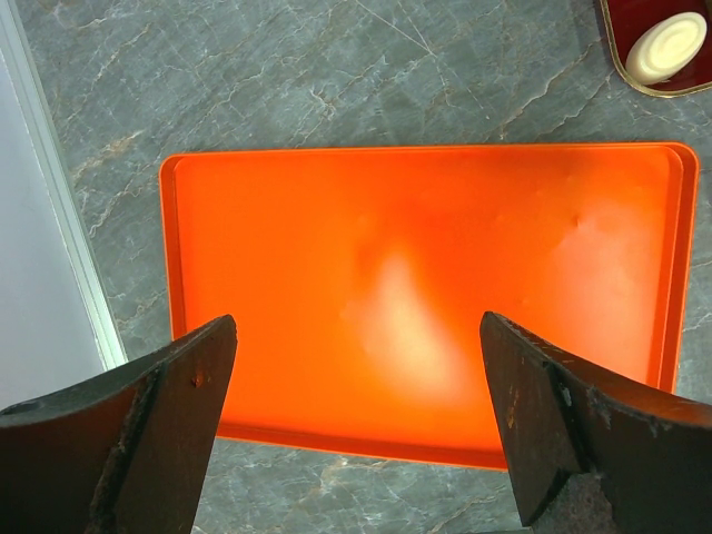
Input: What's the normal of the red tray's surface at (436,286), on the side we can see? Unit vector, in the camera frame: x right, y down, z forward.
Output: x=-0.22, y=0.16, z=-0.96
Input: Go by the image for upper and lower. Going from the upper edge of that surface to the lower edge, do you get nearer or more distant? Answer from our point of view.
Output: more distant
